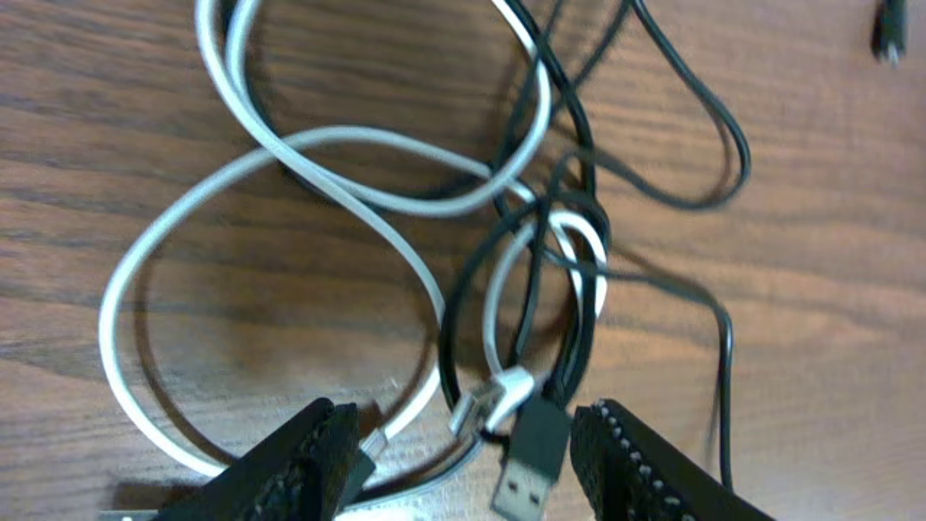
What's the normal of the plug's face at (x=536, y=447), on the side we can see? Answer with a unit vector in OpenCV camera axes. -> [0.24, -0.60, -0.76]
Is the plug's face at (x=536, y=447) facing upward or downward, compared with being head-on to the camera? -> upward
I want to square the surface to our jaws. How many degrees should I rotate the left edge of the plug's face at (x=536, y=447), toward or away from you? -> turn it away from me by 14 degrees
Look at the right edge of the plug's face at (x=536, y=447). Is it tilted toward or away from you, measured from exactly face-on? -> away from me
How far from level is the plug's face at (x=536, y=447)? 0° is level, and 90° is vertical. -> 36 degrees
